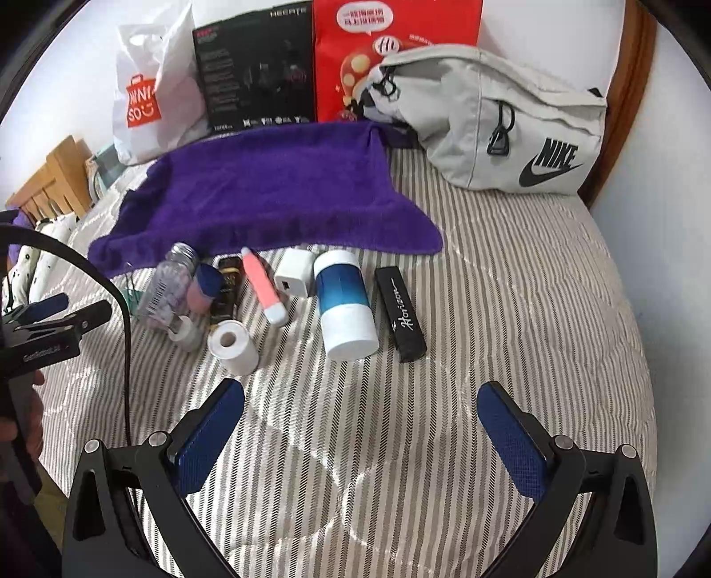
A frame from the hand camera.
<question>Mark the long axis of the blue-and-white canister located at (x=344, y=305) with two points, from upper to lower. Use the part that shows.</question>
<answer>(x=332, y=250) and (x=356, y=359)</answer>
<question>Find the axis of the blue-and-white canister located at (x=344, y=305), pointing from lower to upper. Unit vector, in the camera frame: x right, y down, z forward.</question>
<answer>x=-0.20, y=-0.82, z=0.53</answer>
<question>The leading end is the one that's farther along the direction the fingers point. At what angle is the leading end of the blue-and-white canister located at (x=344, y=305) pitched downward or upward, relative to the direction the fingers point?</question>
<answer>Up by 45°.</answer>
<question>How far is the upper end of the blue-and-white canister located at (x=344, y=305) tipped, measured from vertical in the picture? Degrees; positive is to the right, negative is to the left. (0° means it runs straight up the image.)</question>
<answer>-12</answer>
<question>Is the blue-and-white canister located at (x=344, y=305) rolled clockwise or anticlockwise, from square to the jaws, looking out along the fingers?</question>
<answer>Anticlockwise.</answer>
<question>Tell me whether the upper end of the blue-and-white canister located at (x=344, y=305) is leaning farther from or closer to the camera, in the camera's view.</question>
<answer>Farther.</answer>
